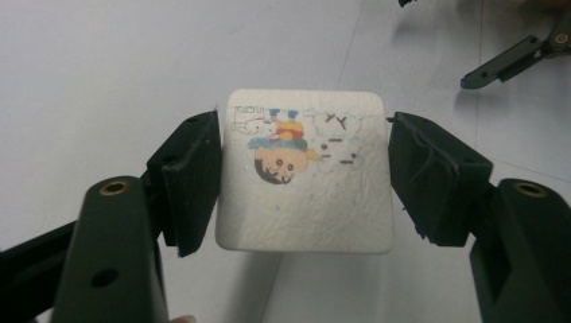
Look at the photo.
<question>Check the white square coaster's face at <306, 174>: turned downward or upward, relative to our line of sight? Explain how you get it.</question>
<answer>Normal (right, down, forward): (0.02, -0.28, -0.96)
Result: Up.</answer>
